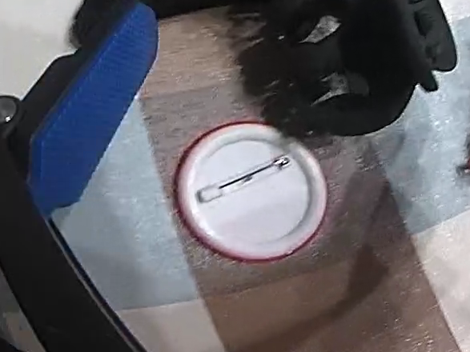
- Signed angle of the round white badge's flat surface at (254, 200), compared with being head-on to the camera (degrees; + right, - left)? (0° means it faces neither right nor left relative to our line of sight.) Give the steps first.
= Normal (right, down, forward): (0.06, -0.02, -1.00)
Result: 5
